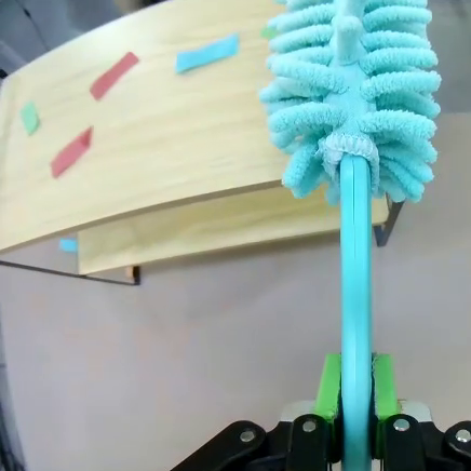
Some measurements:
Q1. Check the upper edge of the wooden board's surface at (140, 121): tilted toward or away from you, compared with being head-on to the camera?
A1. Away

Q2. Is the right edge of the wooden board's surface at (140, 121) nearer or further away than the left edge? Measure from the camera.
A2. Nearer

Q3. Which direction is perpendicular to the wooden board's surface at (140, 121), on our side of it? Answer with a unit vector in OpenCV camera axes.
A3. x=-0.30, y=-0.19, z=-0.94

